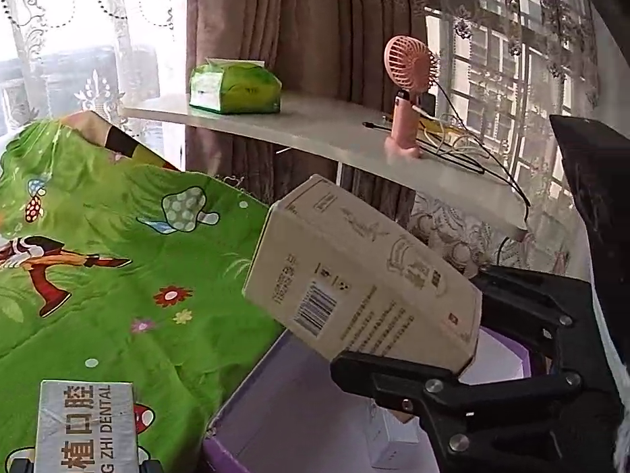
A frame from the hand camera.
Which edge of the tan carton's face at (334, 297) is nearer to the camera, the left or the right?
right

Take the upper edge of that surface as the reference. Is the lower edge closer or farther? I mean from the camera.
farther

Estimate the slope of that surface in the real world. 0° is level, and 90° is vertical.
88 deg

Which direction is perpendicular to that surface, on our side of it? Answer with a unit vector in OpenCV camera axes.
(-0.35, 0.37, -0.86)

